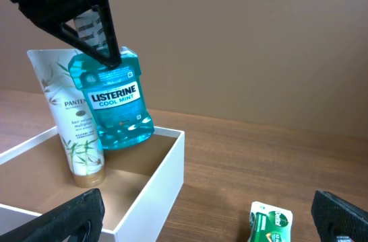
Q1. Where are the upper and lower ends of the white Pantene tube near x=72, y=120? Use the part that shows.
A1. x=46, y=49 and x=96, y=184

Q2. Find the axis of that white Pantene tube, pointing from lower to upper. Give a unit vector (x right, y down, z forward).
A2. x=-0.11, y=-0.89, z=-0.43

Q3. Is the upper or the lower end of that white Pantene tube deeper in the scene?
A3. the lower end

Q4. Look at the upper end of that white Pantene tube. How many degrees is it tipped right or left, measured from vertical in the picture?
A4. 20 degrees left

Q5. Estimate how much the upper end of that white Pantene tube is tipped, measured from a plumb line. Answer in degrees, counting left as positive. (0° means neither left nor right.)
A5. 7

